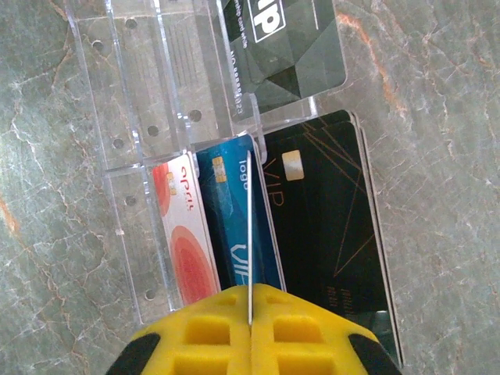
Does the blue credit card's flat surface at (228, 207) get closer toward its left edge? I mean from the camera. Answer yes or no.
no
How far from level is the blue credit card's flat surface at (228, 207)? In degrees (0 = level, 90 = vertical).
53°
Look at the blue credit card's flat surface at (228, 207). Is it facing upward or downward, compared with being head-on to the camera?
down
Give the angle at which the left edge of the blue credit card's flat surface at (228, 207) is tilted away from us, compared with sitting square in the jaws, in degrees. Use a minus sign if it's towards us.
42
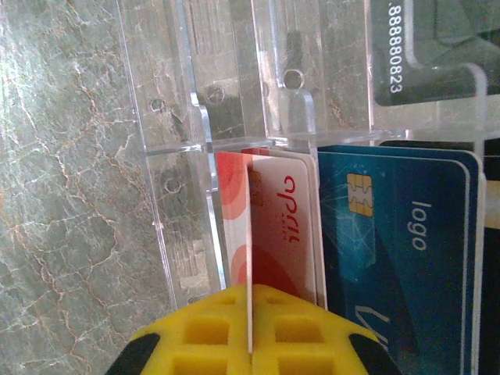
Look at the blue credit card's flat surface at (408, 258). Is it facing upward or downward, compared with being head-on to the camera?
down
